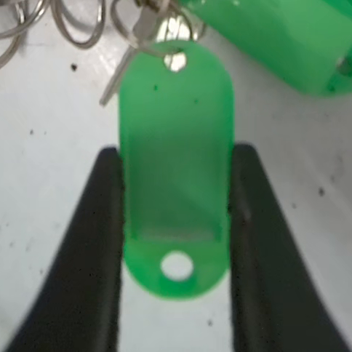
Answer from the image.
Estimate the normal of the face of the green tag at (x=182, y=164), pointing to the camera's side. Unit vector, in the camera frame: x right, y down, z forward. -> (-0.04, 0.44, -0.90)
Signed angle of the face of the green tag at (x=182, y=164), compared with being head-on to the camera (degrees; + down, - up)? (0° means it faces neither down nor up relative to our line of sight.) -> 25
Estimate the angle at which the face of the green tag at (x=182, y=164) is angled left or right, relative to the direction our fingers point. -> left by 4 deg
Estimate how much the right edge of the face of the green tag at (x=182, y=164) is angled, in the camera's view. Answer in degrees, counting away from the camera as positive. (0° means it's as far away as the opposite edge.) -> -2
